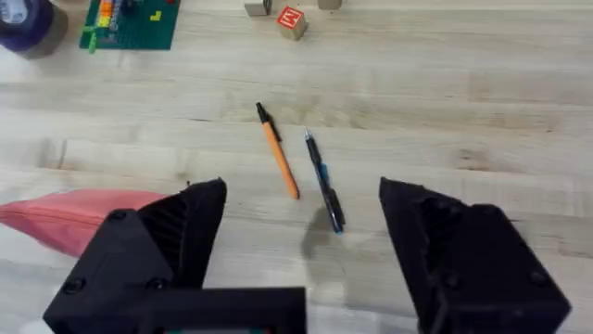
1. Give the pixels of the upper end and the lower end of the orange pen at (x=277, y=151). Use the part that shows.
(x=258, y=102) and (x=296, y=199)
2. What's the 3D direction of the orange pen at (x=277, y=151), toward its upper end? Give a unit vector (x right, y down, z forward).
x=-0.36, y=-0.90, z=0.25
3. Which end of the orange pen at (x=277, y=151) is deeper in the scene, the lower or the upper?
Upper.
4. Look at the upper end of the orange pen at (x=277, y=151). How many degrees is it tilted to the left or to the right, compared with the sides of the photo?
Left by 21 deg.
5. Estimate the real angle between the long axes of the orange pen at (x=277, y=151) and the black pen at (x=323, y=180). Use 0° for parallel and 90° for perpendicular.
3 deg.
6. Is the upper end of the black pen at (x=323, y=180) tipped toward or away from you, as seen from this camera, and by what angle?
Away by 13 deg.
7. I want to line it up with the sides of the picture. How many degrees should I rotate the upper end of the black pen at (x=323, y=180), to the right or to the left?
Turn it right by 20 deg.
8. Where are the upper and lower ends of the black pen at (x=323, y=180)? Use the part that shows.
(x=305, y=129) and (x=342, y=233)
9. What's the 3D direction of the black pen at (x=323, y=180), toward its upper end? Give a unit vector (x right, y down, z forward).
x=-0.31, y=-0.91, z=0.27
